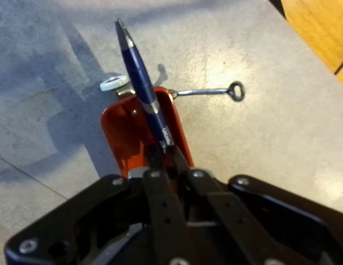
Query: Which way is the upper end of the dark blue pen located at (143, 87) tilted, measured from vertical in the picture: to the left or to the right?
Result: Left.
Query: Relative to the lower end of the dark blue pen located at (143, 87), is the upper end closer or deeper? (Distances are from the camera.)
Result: Closer.
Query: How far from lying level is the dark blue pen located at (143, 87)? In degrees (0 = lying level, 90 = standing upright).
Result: 10°.
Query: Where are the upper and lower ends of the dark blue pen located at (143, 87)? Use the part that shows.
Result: (116, 19) and (167, 151)
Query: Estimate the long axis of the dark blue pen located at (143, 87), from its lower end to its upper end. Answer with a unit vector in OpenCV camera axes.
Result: x=-0.28, y=-0.80, z=-0.53
